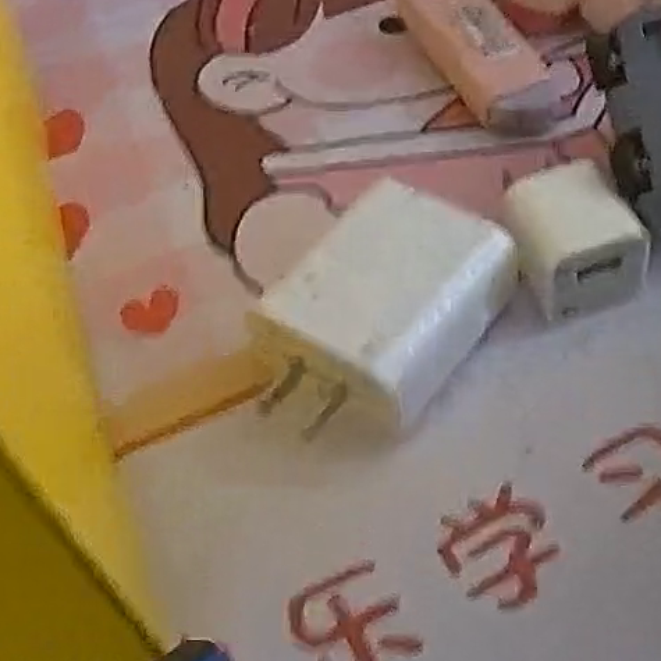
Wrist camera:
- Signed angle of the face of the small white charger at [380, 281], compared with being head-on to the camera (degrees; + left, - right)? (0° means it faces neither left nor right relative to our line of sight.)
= 5
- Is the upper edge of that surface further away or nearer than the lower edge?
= Further away
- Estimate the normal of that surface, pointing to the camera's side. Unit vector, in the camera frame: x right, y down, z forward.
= x=-0.11, y=-0.60, z=-0.79
